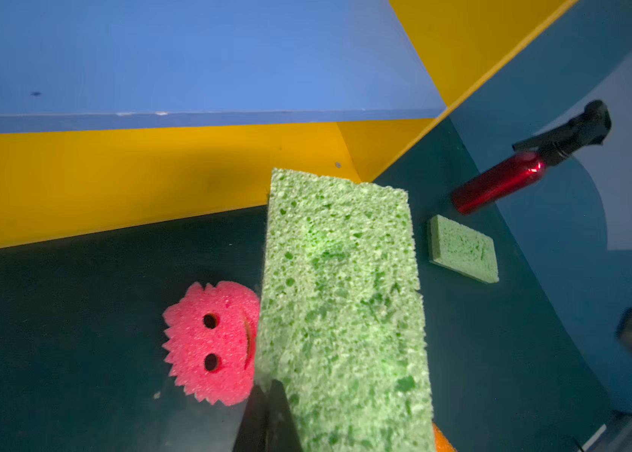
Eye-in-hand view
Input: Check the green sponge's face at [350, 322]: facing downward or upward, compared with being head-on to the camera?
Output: Up.
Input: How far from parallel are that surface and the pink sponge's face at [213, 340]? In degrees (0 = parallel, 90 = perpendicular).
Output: 15°.
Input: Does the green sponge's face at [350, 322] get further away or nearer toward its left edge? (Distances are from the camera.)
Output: Nearer.
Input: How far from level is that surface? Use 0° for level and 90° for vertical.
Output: 15°.
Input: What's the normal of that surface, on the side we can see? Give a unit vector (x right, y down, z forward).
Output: [0.23, -0.49, -0.84]
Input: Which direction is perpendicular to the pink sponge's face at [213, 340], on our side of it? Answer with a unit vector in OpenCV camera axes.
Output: [0.47, -0.39, -0.79]
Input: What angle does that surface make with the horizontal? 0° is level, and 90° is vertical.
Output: 0°.
